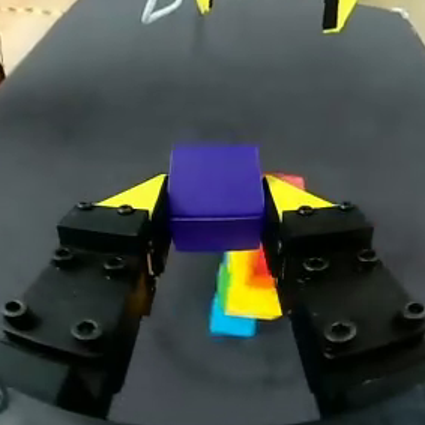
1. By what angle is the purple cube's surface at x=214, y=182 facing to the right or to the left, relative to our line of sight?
left by 1°
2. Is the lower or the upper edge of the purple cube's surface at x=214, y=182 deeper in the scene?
upper
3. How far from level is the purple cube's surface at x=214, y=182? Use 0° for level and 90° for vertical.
4°
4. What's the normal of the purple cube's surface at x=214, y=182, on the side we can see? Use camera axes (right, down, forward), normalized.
(-0.02, -0.47, -0.88)
